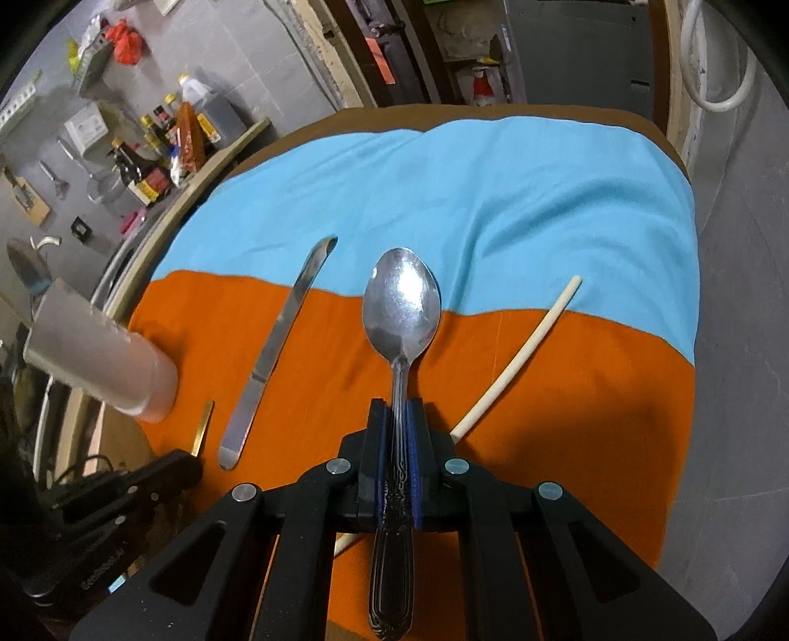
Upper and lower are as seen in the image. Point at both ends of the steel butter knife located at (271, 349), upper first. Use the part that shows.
(331, 233) and (224, 469)
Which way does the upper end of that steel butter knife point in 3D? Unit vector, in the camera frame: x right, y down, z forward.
(0.31, -0.86, 0.40)
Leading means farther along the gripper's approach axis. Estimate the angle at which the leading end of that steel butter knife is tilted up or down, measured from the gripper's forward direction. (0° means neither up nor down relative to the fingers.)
52° up.
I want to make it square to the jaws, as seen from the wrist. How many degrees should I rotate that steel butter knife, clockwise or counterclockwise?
Turn it 23° counterclockwise.
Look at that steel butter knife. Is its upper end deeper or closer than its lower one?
Deeper.
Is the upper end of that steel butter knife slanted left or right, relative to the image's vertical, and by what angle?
24° right.
